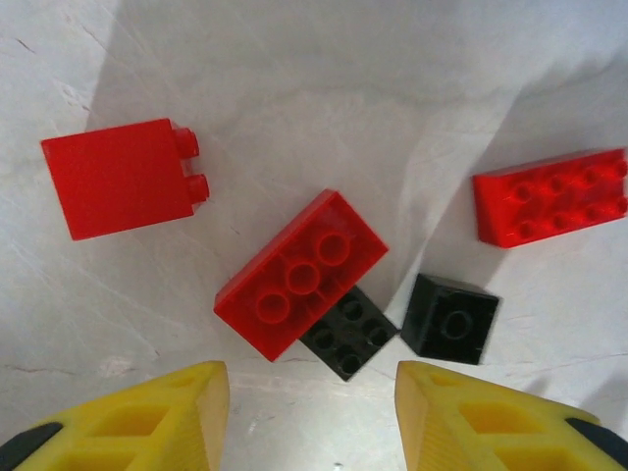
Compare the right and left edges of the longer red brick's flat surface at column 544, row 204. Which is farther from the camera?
the right edge
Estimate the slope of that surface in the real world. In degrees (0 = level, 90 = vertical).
2°
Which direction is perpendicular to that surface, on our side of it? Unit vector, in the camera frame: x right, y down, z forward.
[0.18, 0.16, -0.97]
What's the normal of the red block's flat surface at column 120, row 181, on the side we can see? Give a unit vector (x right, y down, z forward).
[0.19, 0.17, -0.97]
